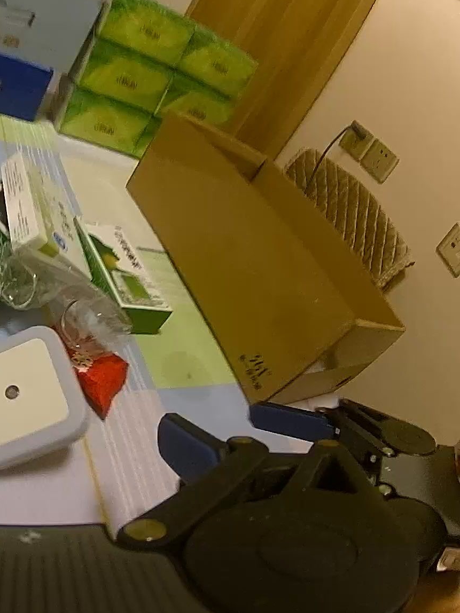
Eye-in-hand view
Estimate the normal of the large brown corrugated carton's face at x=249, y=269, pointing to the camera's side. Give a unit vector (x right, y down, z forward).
(-0.62, -0.04, -0.78)

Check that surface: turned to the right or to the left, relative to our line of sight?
Left.

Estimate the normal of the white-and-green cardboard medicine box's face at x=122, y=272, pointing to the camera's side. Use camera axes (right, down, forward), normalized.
(0.63, -0.66, -0.41)

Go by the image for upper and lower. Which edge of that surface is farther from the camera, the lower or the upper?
Upper.

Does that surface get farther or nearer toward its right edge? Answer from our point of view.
Farther.

